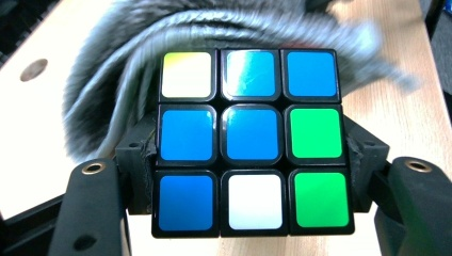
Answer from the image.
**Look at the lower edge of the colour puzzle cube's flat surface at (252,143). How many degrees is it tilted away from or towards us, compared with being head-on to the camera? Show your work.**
Normal (right, down, forward): [0.00, -0.19, -0.98]
Result: 7 deg towards

